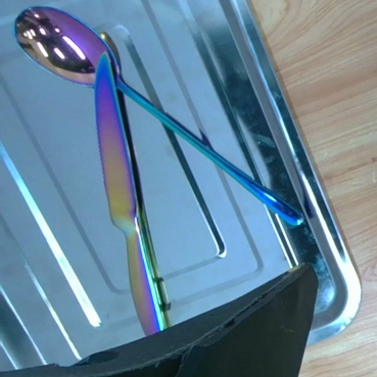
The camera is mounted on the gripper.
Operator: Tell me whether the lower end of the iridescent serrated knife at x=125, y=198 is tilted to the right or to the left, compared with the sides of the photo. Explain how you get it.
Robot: Ends: lower x=155, y=333; upper x=93, y=52
Result: right
